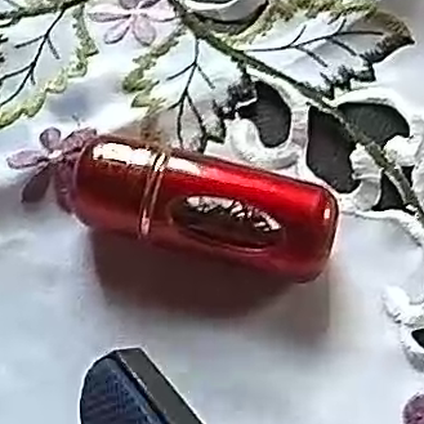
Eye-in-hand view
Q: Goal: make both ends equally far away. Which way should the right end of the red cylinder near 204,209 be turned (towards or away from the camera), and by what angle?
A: turn it 6° away from the camera
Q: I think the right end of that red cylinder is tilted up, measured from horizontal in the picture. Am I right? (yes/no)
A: no
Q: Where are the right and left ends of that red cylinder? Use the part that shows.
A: 332,246 and 74,172
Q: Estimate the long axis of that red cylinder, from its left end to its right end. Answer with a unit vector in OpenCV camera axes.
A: (0.96, 0.27, -0.09)
